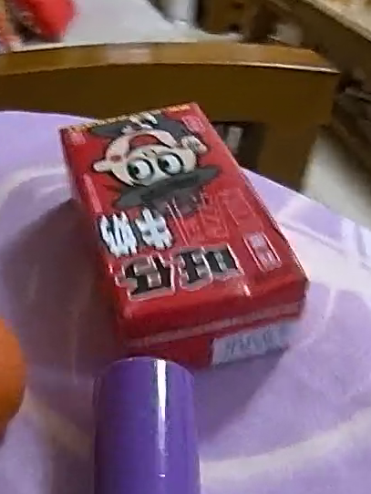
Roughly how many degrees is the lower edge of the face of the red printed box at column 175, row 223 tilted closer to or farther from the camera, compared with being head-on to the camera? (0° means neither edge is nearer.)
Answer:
Closer by 44 deg.
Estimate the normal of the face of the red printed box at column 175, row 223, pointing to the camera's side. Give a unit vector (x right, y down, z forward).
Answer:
x=0.04, y=-0.67, z=-0.74
